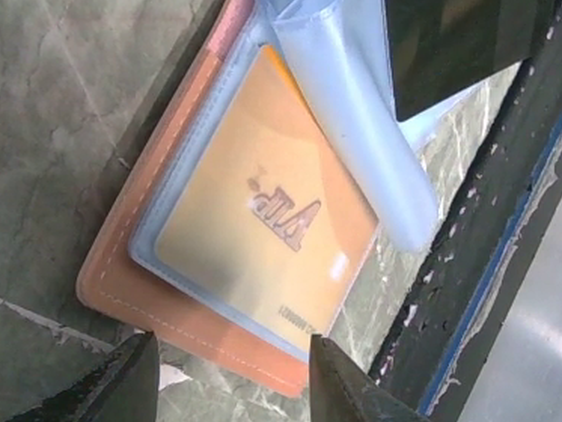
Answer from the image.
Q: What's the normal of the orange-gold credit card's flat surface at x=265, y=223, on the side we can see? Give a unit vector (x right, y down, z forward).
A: (0.76, 0.26, -0.60)
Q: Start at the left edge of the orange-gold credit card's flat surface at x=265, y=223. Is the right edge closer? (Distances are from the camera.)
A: No
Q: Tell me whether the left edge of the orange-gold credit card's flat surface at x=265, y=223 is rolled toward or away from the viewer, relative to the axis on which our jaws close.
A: Toward the viewer
